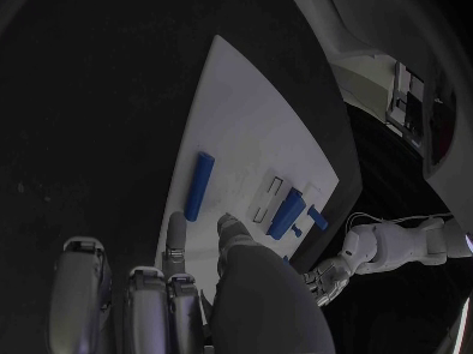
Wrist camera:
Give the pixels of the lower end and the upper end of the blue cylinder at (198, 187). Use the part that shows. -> (189, 220) and (208, 154)
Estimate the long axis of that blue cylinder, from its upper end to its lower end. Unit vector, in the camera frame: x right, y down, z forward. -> x=-0.41, y=0.88, z=0.22
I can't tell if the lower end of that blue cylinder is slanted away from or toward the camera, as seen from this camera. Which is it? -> Away from the camera
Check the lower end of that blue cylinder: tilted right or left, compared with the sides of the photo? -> Left
